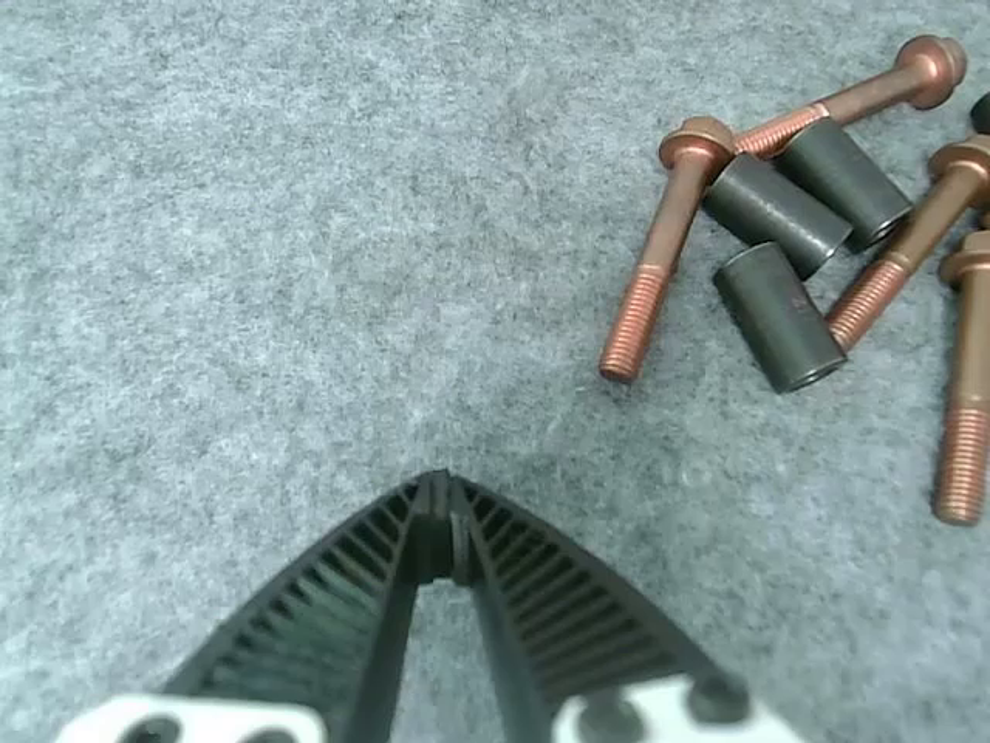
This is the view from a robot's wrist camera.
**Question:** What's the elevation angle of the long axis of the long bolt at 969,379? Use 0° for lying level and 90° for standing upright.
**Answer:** 3°

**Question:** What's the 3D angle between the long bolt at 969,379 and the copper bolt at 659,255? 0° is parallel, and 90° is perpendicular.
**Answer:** 8°

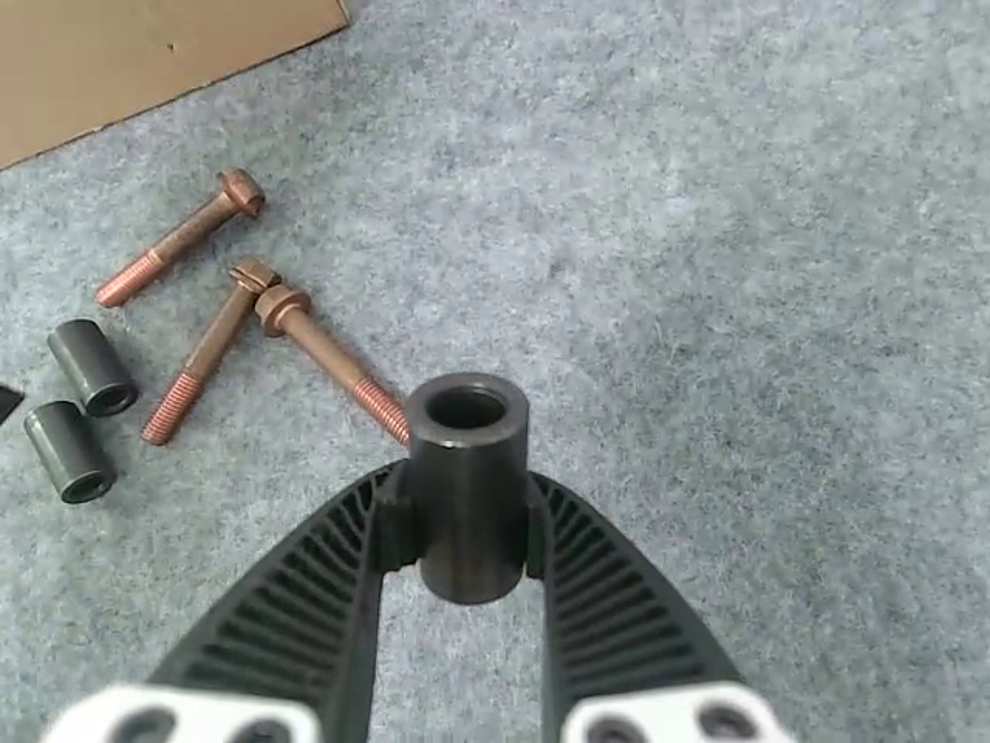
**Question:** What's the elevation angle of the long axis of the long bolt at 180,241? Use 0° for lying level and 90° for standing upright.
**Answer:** 6°

